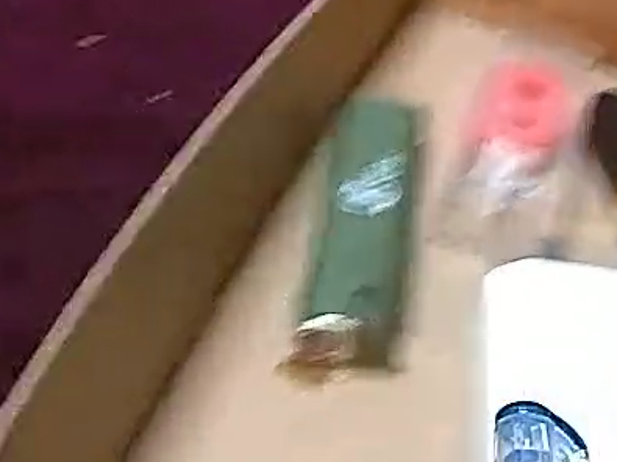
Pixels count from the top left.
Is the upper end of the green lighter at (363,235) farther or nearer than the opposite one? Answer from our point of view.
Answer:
Farther.
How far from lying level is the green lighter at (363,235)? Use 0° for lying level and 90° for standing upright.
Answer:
2°.
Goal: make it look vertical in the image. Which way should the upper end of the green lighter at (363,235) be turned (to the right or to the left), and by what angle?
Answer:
Turn it 7° left.
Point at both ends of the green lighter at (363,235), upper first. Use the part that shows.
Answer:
(381,97) and (349,373)
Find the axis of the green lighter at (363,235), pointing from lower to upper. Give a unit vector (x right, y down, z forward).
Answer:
x=0.11, y=-0.70, z=0.70
